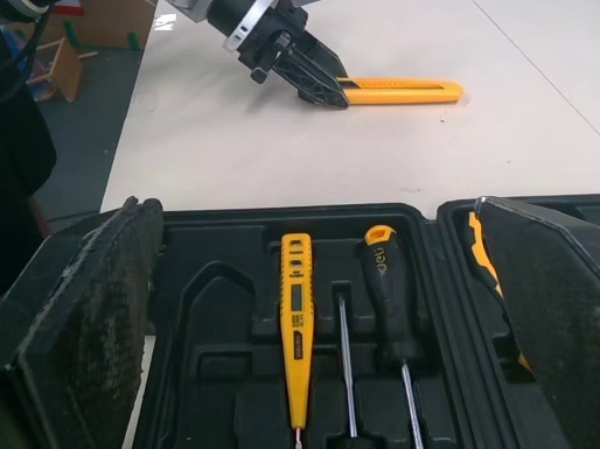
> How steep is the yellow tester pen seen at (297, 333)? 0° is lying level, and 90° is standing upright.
3 degrees.
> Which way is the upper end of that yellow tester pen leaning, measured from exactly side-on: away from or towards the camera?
Away.
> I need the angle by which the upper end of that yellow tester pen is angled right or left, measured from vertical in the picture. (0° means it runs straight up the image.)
Left by 1 degree.
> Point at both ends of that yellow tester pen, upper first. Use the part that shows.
(295, 233) and (298, 448)
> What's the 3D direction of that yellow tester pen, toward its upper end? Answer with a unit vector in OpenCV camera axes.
[-0.02, -0.80, 0.60]
